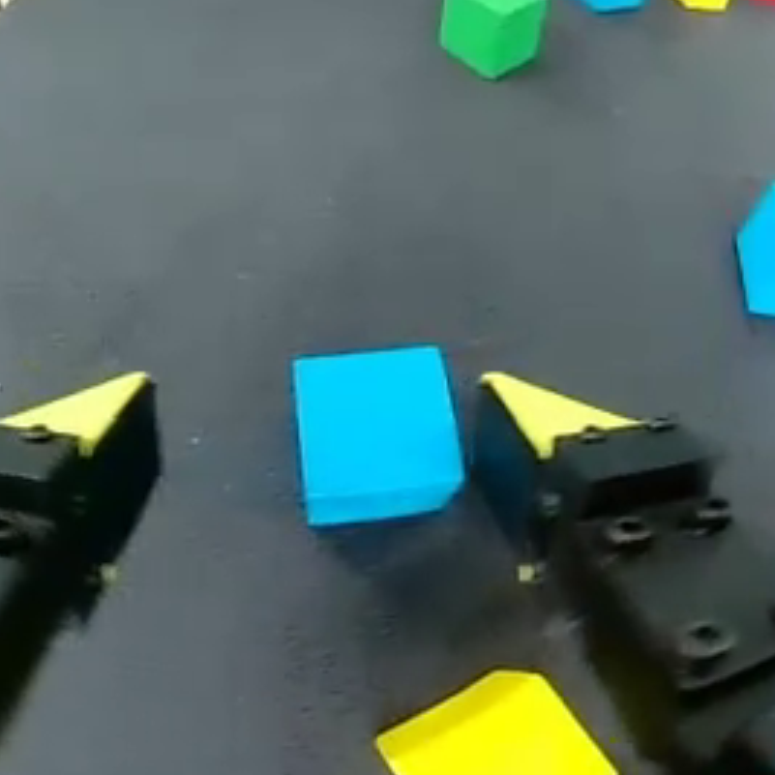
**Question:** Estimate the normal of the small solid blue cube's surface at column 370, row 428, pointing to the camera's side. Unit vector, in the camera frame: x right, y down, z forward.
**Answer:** [0.07, -0.39, -0.92]

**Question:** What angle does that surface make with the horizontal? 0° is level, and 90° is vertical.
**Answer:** 1 degree.

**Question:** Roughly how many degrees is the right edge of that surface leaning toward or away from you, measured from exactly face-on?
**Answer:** 3 degrees away from me.

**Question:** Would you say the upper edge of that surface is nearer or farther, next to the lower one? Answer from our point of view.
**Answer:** Farther.

